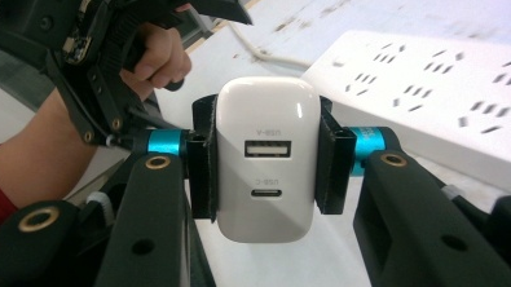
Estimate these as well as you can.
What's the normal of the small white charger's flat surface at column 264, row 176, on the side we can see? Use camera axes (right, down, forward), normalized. (0.00, 0.25, -0.97)
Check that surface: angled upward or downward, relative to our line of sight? Downward.
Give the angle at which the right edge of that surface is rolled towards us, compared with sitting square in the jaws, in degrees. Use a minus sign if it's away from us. 4
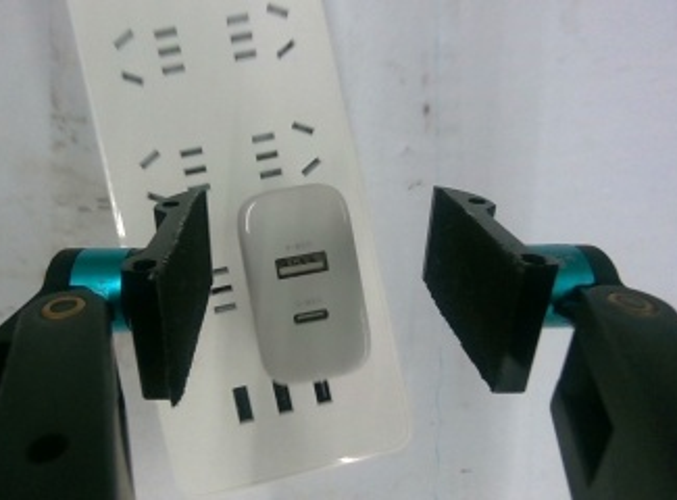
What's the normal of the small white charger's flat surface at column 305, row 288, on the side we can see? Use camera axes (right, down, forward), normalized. (0.17, 0.00, -0.99)
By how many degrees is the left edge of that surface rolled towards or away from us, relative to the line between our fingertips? Towards us by 2 degrees.
